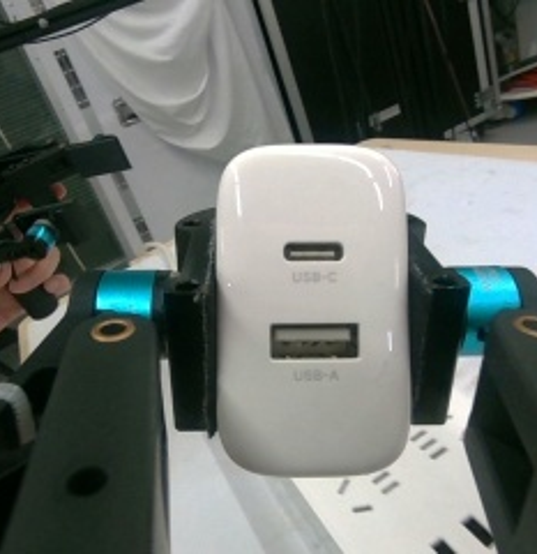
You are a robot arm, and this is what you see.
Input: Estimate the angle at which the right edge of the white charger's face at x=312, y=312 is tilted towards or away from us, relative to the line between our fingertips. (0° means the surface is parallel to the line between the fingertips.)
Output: 2 degrees towards
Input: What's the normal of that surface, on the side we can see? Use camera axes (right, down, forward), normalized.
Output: x=-0.01, y=-0.06, z=-1.00
